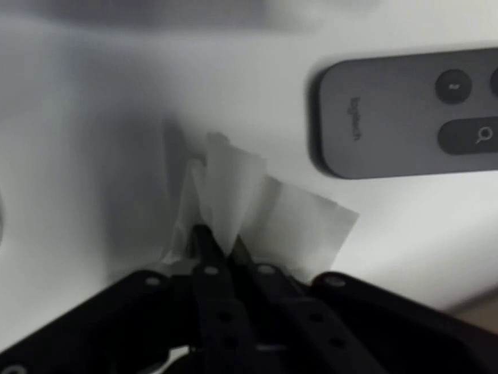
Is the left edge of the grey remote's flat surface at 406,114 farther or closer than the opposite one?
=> Closer
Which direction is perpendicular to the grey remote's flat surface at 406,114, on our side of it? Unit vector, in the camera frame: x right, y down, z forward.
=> x=0.19, y=-0.01, z=-0.98
